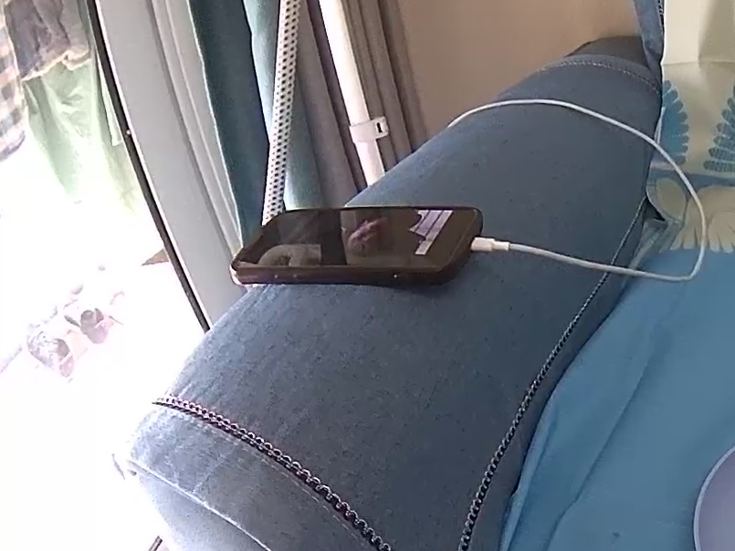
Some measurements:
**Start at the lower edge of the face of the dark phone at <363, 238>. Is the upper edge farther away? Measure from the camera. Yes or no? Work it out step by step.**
Normal (right, down, forward): x=-0.22, y=-0.82, z=-0.53
Result: Yes

